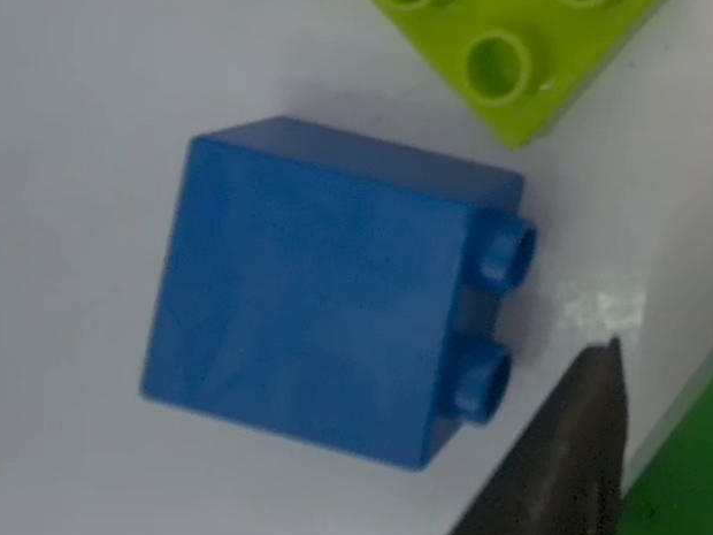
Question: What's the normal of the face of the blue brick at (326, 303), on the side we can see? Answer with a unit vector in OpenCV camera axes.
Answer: [-0.50, 0.26, -0.83]

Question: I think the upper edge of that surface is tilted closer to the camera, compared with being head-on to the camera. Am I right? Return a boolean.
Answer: True

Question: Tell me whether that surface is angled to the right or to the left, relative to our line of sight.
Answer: To the left.

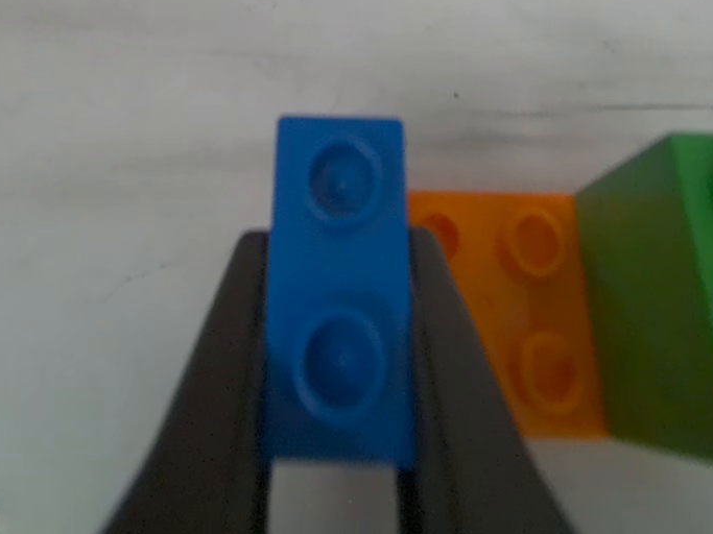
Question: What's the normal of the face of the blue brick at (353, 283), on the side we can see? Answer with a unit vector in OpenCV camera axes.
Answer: [0.03, 0.04, -1.00]

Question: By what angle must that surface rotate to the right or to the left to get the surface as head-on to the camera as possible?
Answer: Turn it to the left by 2°.

